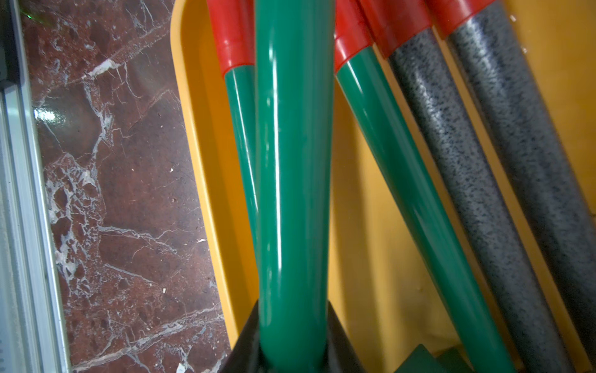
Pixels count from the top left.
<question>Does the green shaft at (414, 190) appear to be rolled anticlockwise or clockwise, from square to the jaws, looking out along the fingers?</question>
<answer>anticlockwise</answer>
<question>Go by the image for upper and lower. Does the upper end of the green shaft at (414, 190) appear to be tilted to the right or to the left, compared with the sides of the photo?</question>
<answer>left</answer>
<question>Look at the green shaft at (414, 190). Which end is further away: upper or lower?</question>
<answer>lower</answer>
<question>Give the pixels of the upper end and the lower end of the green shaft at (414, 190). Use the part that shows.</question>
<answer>(353, 57) and (496, 372)</answer>
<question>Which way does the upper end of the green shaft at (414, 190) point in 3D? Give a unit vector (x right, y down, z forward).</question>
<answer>(-0.48, -0.87, -0.11)</answer>
